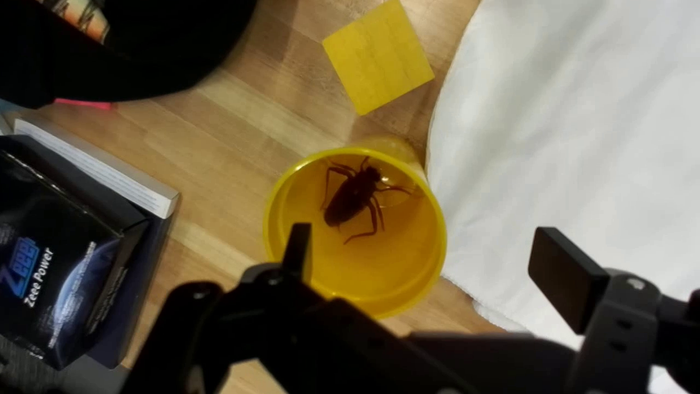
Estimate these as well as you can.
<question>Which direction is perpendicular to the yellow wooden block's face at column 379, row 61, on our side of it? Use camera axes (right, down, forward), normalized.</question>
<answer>(-0.16, 0.34, -0.93)</answer>
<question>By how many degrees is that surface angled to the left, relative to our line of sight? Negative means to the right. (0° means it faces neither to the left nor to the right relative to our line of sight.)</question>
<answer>6</answer>
